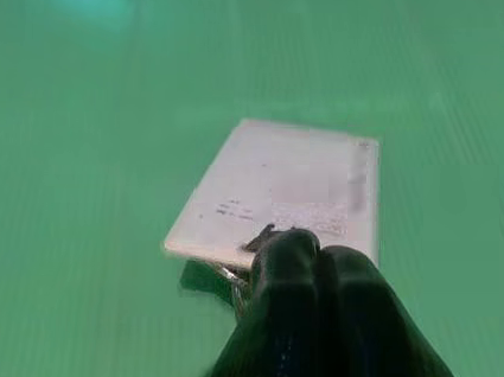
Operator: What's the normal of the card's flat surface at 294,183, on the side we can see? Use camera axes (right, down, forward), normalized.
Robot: [0.00, -0.70, -0.71]
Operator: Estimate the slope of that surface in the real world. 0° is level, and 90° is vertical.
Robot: 10°
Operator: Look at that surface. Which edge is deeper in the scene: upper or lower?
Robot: the upper edge
